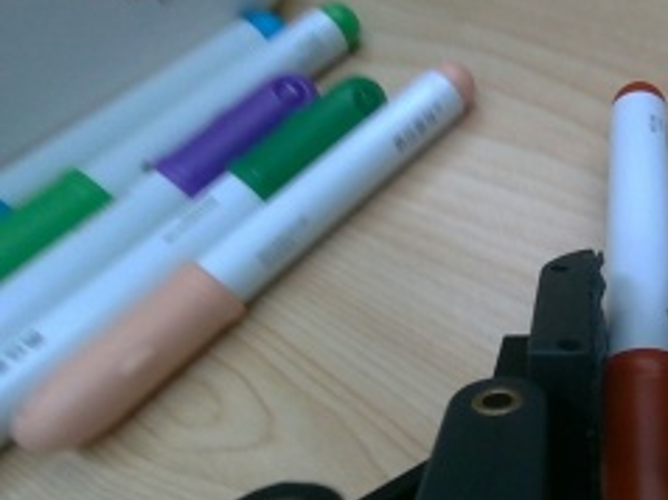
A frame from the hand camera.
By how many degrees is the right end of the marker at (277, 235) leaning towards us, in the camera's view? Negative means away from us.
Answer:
-9
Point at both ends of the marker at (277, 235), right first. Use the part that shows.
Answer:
(465, 72) and (29, 449)
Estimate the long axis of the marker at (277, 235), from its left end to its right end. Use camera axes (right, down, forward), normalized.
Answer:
(0.70, -0.70, 0.17)
